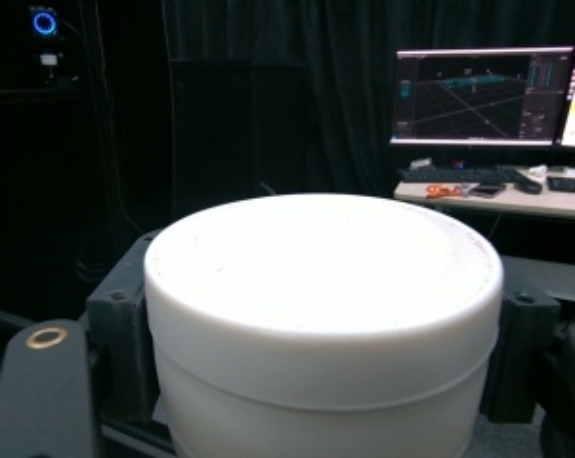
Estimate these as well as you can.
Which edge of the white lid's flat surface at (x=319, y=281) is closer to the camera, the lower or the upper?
the lower edge
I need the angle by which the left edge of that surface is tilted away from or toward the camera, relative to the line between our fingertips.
2 degrees away from the camera
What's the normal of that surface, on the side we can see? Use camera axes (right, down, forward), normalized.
[0.00, -0.91, -0.40]
